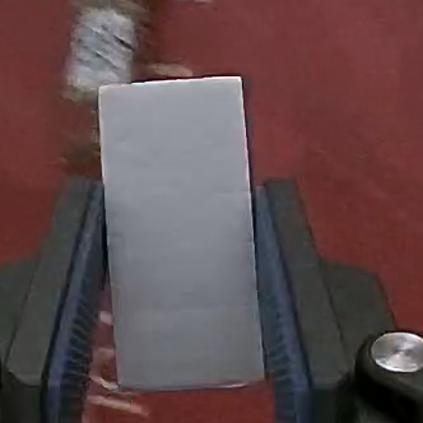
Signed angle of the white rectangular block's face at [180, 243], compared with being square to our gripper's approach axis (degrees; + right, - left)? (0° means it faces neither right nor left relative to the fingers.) 0
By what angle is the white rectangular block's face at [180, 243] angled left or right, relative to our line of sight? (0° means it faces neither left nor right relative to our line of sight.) 0°
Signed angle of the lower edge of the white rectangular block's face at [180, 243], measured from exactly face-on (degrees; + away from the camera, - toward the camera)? 3
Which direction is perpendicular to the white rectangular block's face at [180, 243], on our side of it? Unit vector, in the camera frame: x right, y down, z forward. x=0.04, y=0.01, z=-1.00
